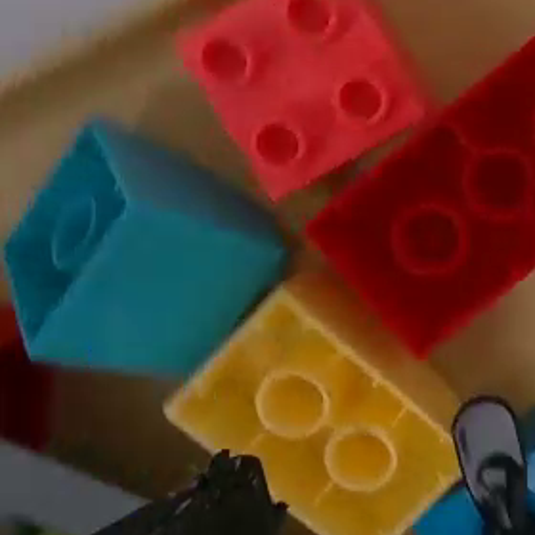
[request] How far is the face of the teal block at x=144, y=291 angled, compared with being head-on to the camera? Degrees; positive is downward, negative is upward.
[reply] 41
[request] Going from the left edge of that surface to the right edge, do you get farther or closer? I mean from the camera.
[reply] farther
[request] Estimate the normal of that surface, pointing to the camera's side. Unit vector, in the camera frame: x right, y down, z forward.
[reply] [0.25, 0.63, -0.73]
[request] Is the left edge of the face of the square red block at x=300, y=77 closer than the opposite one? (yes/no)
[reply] no
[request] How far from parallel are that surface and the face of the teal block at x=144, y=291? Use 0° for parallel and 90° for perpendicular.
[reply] 44 deg
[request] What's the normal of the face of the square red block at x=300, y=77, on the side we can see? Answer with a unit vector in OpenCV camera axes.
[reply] [-0.34, 0.22, -0.91]
